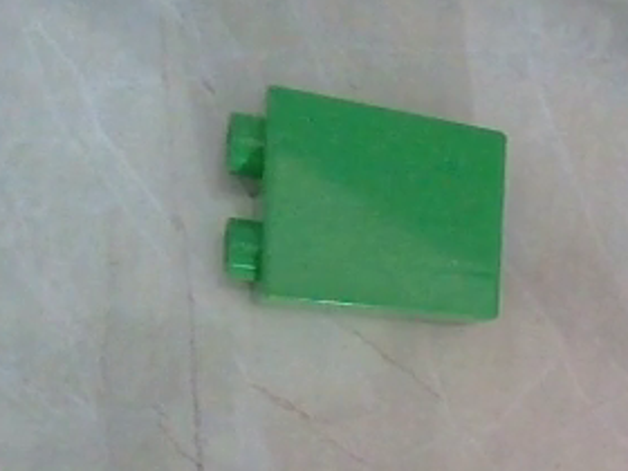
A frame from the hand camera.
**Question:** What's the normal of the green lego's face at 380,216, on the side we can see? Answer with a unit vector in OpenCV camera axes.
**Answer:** [0.15, -0.14, -0.98]

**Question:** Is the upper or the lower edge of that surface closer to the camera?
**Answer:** lower

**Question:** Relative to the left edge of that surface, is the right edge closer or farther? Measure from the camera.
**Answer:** farther

